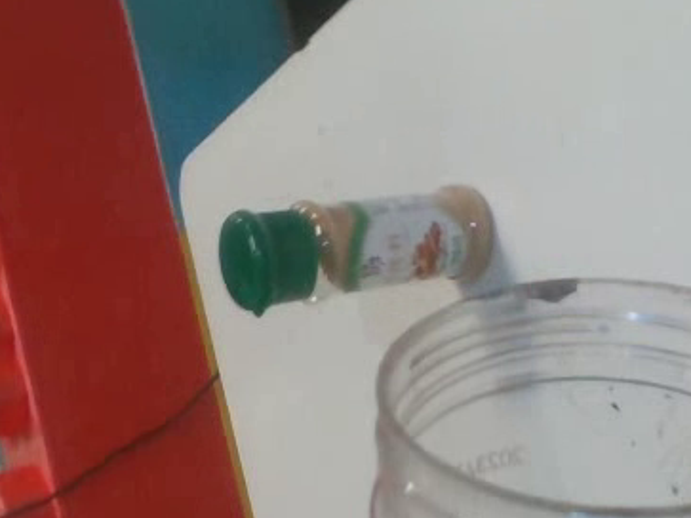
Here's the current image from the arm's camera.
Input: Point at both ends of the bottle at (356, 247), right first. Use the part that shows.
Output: (493, 228) and (221, 265)
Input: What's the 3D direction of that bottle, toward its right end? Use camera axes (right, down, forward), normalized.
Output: x=0.87, y=-0.12, z=0.47
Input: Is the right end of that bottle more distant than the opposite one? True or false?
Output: true
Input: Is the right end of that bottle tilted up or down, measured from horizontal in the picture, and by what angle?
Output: 8° up
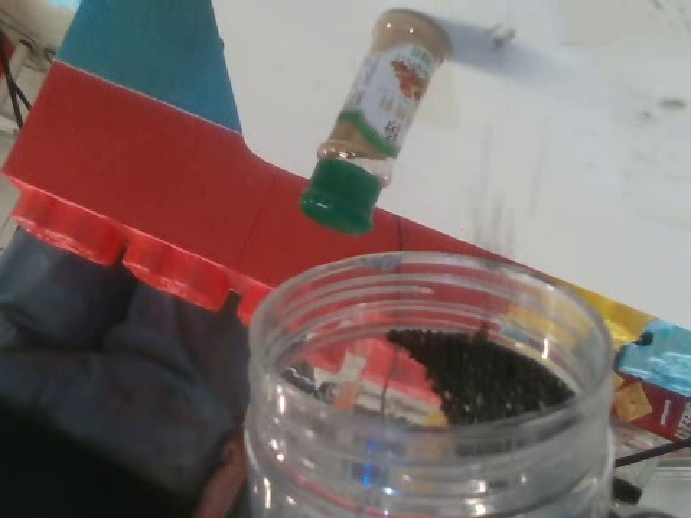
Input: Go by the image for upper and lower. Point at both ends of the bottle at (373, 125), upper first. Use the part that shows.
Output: (421, 15) and (329, 226)
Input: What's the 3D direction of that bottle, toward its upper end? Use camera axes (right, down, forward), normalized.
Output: x=0.38, y=-0.90, z=0.19
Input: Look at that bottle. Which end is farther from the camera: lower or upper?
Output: upper
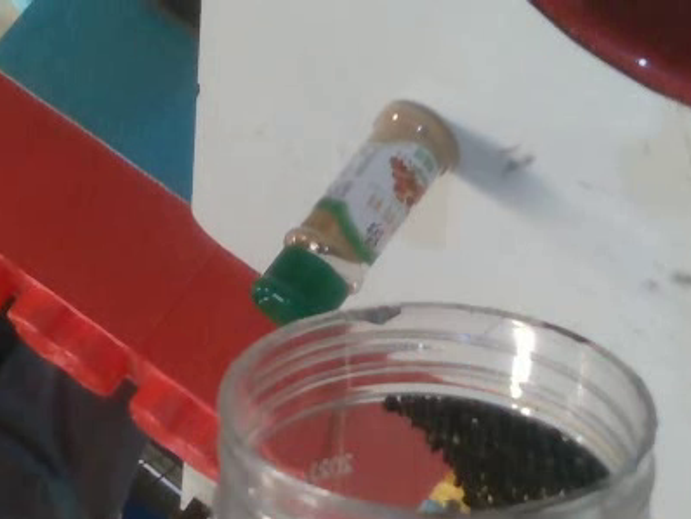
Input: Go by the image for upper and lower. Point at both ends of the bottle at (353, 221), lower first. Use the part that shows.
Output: (278, 323) and (433, 113)
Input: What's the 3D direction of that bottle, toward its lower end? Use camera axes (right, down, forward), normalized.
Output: x=-0.55, y=0.76, z=-0.35
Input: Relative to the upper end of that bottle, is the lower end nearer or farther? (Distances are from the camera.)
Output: nearer
